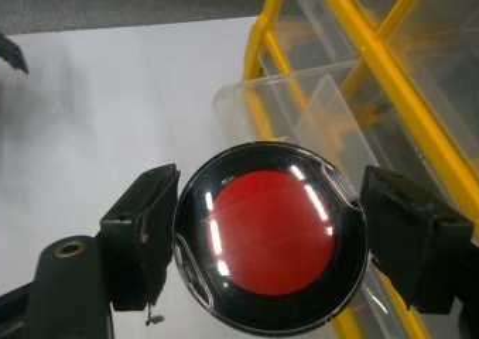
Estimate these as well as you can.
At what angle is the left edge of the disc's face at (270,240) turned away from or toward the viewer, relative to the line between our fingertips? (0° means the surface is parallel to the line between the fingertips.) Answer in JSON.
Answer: {"direction": "away", "degrees": 3}
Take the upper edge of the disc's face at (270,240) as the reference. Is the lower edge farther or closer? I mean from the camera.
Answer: closer
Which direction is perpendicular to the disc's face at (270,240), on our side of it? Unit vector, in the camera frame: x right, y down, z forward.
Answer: x=-0.04, y=-0.44, z=-0.90
